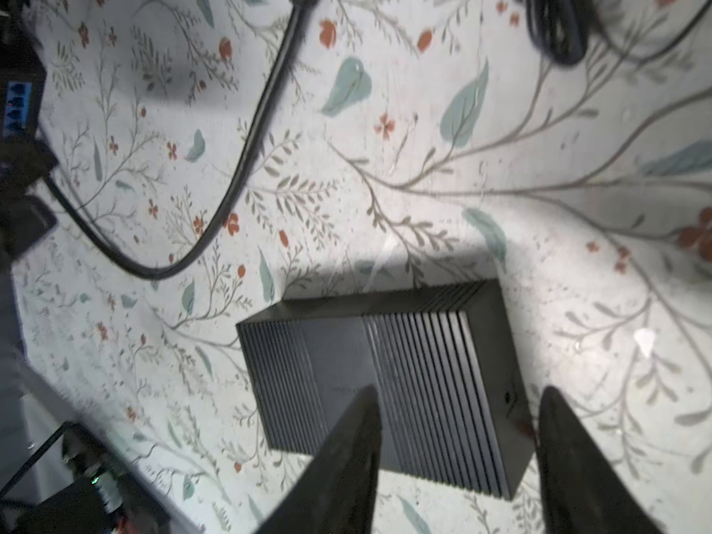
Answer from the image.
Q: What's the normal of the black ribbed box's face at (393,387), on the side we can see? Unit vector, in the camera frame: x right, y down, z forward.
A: [-0.68, 0.31, -0.66]
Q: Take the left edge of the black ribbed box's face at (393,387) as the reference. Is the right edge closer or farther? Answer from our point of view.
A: closer
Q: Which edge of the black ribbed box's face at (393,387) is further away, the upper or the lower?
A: lower
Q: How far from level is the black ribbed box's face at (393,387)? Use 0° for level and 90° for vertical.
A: 1 degree
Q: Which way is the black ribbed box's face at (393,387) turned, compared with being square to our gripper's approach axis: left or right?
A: left
